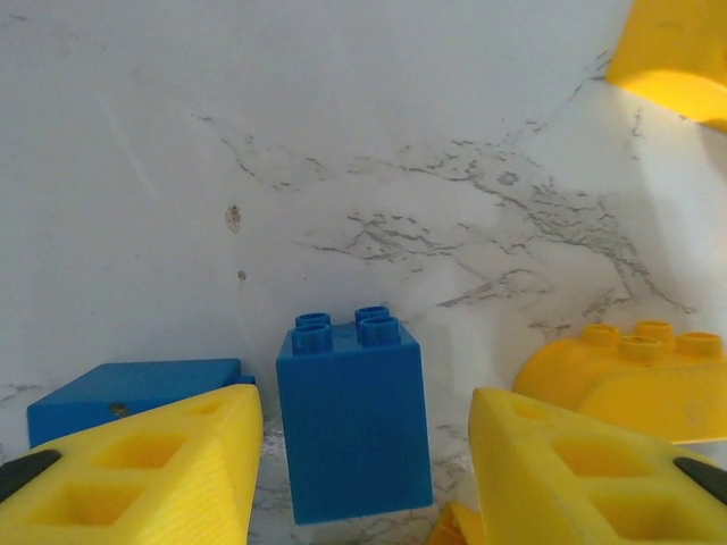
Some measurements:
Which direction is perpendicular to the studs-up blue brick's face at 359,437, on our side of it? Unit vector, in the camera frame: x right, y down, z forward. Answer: [0.13, 0.06, -0.99]
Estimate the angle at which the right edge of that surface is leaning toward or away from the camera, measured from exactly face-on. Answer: 7° away
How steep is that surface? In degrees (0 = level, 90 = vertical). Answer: 3°
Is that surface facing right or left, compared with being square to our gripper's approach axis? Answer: right
